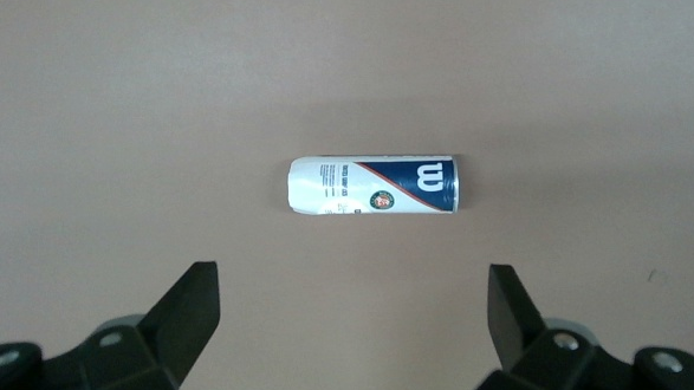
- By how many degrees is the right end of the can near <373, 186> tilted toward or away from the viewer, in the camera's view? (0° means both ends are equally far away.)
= toward the viewer by 3°
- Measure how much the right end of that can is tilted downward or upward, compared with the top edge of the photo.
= upward by 1°
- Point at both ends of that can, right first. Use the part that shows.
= <459, 184> and <287, 187>
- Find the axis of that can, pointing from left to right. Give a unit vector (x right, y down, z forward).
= (0.99, -0.01, -0.11)
